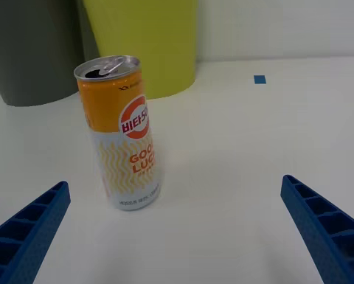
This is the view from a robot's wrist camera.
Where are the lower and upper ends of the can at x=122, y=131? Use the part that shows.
x=135, y=209 and x=109, y=56

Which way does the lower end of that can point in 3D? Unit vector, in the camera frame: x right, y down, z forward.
[0.06, 0.82, 0.56]

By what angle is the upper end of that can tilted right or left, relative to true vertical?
right by 1 degree

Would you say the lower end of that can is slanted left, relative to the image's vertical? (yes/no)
no

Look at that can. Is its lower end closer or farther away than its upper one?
farther away

